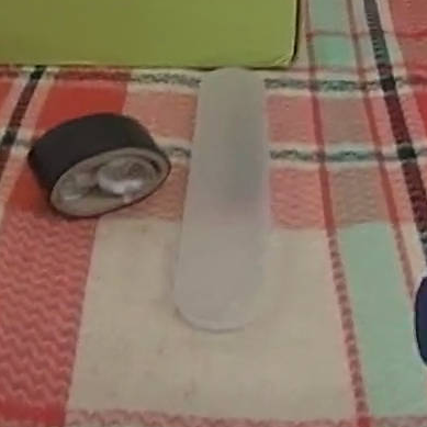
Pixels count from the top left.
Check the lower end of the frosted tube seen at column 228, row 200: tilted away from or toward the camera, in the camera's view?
toward the camera
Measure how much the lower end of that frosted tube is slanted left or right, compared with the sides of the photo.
5 deg left
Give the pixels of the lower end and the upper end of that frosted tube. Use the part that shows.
column 215, row 331 and column 240, row 69
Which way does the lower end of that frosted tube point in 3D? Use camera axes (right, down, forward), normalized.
x=-0.08, y=0.68, z=-0.73
